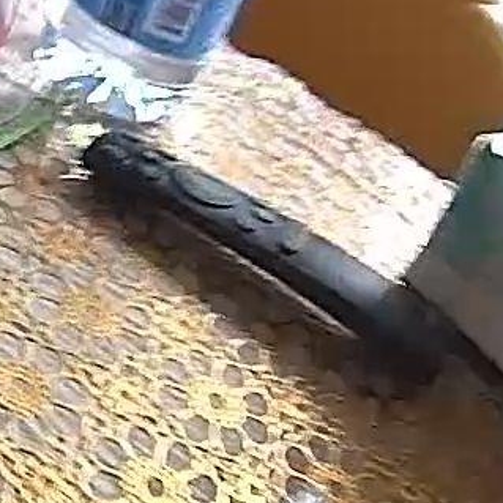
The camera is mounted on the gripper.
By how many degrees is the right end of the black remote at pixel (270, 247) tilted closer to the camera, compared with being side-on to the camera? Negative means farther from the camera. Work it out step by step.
Ends: right (447, 356); left (87, 143)
Axis, left to right (right, down, forward): (0.87, 0.49, -0.01)
Result: 0

